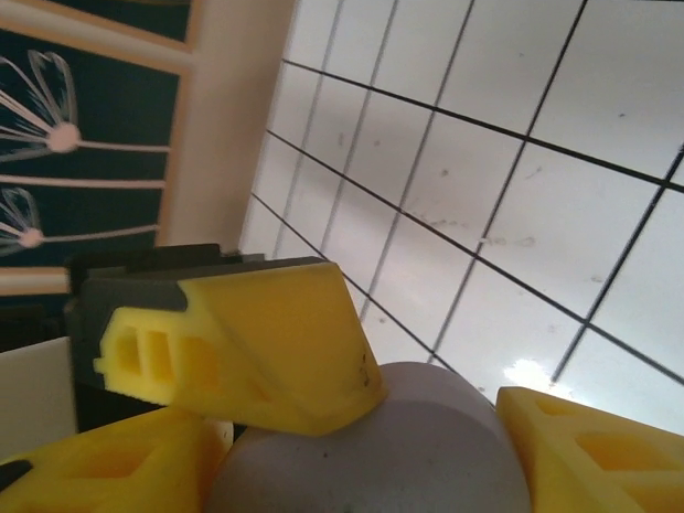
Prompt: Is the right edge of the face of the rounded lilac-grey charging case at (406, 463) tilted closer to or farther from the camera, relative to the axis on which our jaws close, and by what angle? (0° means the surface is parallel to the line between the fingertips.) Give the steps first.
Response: Normal (right, down, forward): [0.01, -0.36, -0.93]
Line between the fingertips: [1.00, -0.02, -0.04]
Result: Farther by 3°.

